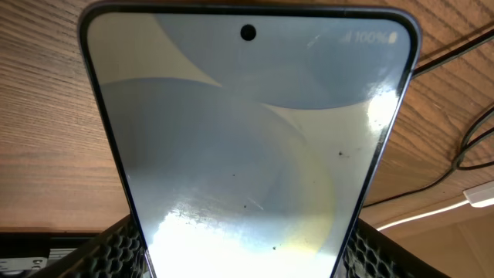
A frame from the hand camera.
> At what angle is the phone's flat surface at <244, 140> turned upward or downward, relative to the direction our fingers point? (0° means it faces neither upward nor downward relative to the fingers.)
Downward by 5°
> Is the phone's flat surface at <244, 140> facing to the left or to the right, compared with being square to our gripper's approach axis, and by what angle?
To the left by 1°
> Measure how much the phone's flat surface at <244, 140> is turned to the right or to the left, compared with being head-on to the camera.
To the left by 2°
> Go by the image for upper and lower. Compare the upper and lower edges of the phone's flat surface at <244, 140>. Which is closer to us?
The upper edge
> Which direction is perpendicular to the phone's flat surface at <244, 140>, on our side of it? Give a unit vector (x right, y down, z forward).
(-0.02, 0.51, -0.86)
